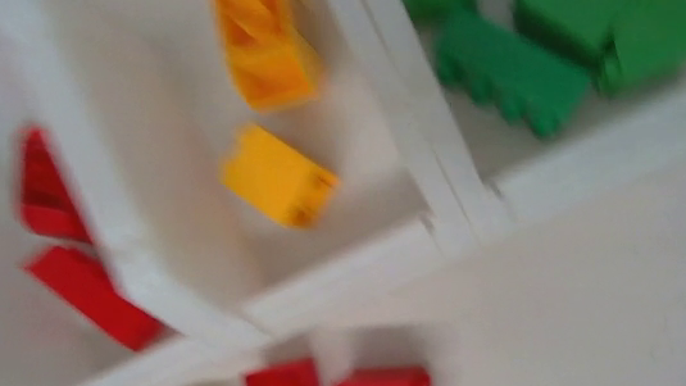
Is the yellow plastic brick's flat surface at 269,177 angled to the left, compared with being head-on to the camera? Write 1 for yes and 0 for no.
1
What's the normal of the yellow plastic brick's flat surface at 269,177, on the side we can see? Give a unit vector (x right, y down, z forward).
[-0.28, -0.14, -0.95]
